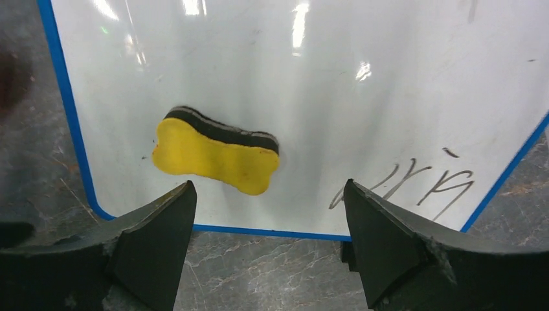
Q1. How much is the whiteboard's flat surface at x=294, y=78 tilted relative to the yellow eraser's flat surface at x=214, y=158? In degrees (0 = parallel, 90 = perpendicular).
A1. 2°.

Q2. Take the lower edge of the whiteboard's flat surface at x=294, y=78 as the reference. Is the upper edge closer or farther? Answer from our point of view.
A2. Closer.

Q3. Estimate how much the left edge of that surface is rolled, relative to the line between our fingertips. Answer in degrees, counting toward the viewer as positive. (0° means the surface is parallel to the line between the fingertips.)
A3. 2

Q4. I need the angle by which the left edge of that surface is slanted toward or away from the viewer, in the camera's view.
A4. Toward by 6°.

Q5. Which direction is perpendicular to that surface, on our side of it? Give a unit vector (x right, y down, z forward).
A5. x=0.04, y=0.52, z=-0.86

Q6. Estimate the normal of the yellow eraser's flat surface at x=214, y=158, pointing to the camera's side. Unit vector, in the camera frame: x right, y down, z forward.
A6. x=0.02, y=0.51, z=-0.86

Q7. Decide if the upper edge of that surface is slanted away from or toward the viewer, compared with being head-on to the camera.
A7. Toward.

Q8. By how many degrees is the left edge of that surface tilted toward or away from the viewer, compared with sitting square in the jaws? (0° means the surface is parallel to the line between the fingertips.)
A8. Toward by 1°.

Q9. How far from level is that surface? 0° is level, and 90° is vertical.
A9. 42°.

